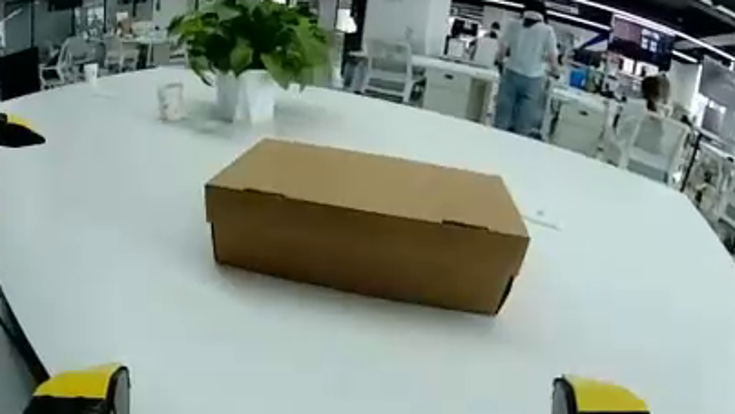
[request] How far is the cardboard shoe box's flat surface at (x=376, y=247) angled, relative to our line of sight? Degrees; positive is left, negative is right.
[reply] 8
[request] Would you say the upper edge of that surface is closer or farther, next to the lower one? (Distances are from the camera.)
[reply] Closer.
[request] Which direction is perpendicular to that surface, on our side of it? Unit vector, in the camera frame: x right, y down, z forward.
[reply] [-0.14, 0.45, -0.88]
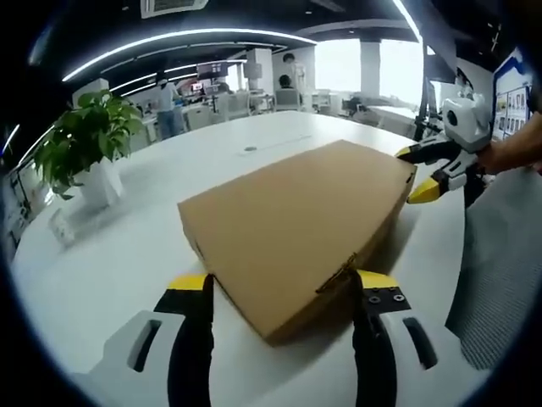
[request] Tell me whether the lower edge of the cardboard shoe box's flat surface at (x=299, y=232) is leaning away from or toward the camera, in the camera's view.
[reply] Toward.
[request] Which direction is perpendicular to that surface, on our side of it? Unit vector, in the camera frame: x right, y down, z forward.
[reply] [-0.04, -0.78, -0.62]
